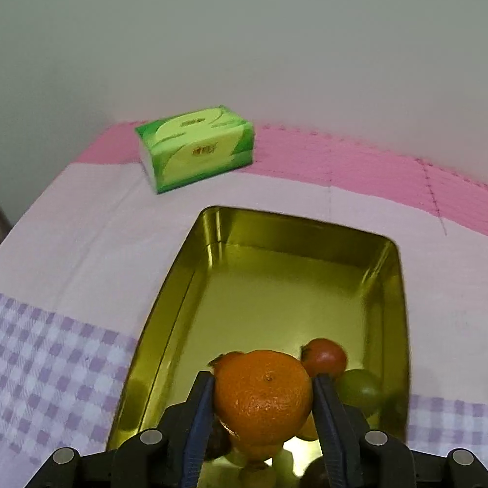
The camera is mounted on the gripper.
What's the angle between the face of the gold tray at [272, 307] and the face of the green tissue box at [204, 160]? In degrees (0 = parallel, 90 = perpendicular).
88°
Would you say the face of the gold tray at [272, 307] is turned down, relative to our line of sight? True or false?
false
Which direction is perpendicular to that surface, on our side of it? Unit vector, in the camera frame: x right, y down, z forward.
(0.00, -0.67, -0.74)
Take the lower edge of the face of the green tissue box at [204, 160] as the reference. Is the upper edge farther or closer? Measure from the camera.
closer
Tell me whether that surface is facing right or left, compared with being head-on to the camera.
right
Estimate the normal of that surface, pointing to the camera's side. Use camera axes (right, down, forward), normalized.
(0.47, 0.62, -0.62)
